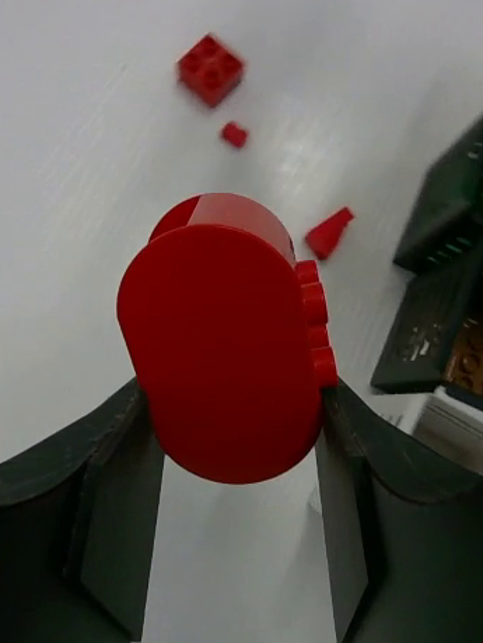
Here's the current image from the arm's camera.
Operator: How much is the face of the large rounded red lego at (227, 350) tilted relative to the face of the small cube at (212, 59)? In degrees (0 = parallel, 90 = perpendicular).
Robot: 33°.
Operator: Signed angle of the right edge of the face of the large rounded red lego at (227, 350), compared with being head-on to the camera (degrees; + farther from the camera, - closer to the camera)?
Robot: -1
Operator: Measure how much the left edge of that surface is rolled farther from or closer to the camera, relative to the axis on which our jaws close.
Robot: Closer to the camera by 2°.
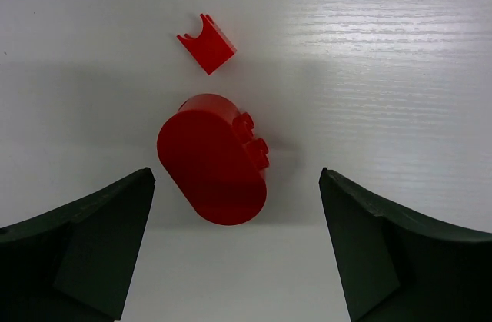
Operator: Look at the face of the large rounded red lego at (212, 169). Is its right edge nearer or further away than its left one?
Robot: Nearer.
